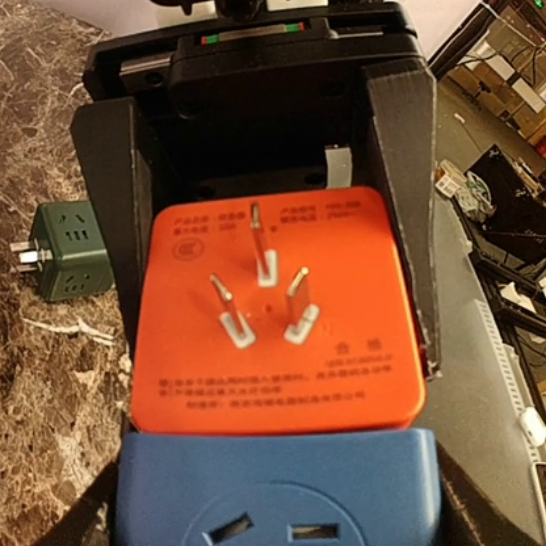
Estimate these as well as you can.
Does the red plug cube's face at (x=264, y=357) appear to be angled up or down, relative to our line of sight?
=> Up.
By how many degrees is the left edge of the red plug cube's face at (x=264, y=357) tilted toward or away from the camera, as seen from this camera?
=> Away from the camera by 8°.
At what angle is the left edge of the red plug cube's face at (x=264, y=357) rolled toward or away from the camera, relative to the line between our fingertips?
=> Away from the camera by 5°.
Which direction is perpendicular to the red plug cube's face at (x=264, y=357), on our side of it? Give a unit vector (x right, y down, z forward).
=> (-0.12, -0.53, -0.84)
